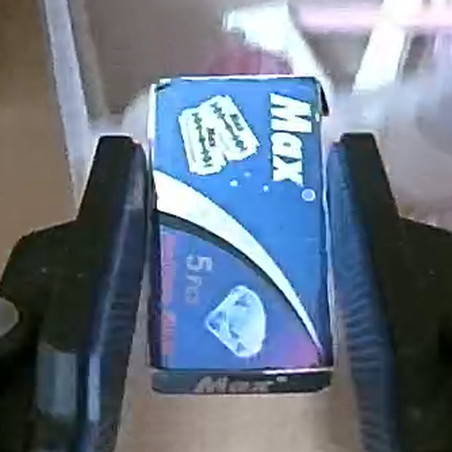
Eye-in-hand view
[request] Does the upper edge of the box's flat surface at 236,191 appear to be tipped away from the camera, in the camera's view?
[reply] Yep.
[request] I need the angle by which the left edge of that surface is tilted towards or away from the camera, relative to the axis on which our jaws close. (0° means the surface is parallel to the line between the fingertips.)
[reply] 3° towards.
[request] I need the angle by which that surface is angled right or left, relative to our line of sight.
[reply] 4° right.
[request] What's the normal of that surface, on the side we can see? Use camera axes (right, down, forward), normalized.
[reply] (0.05, -0.35, -0.93)
